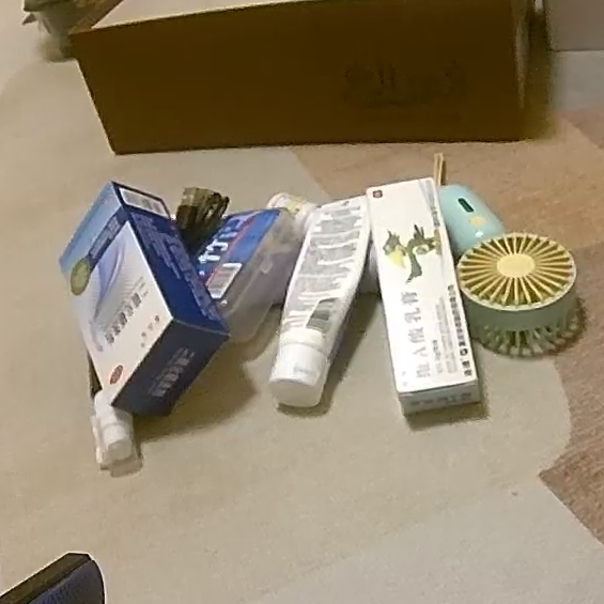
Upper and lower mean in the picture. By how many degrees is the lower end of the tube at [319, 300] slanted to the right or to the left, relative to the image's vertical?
16 deg left
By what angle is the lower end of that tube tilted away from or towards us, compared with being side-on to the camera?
42 deg towards
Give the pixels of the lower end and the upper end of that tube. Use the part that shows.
[289, 407] and [349, 193]
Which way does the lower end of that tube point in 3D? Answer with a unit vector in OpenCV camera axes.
[-0.21, 0.72, -0.66]
